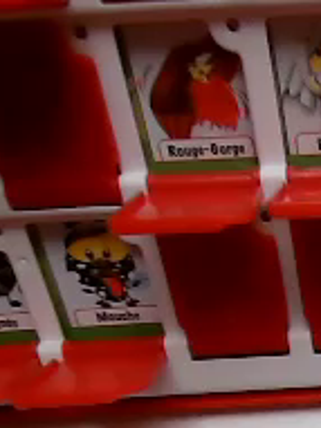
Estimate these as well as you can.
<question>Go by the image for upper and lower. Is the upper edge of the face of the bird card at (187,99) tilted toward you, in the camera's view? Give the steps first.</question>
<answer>Normal (right, down, forward): [-0.24, 0.30, -0.92]
Result: Yes</answer>
